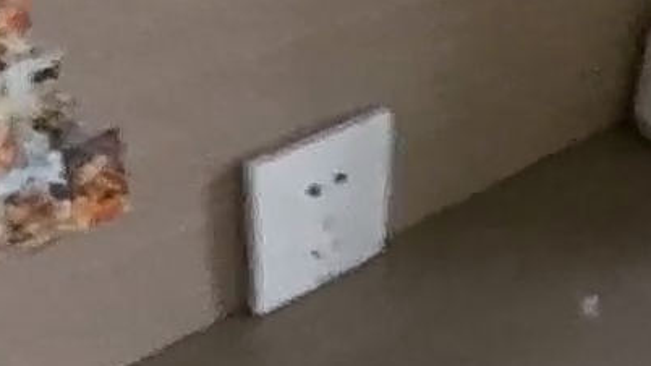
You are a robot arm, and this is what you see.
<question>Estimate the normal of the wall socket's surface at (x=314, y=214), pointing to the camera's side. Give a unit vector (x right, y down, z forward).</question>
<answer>(0.65, 0.38, -0.66)</answer>
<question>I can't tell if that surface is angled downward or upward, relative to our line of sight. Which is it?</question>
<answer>down</answer>
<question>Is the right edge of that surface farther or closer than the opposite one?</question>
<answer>farther</answer>
